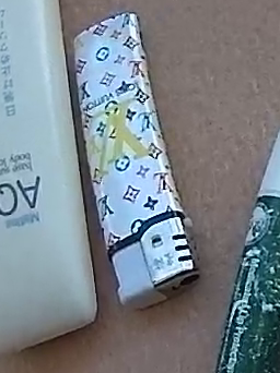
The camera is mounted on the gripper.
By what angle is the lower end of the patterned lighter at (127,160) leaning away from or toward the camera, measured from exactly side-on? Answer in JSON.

{"direction": "toward", "degrees": 32}

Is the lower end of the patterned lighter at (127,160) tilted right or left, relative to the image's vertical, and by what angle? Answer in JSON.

{"direction": "right", "degrees": 12}

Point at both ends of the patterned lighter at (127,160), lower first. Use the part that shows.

(165,301) and (104,15)

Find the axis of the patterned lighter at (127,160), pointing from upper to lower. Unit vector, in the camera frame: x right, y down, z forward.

[0.22, 0.86, -0.47]

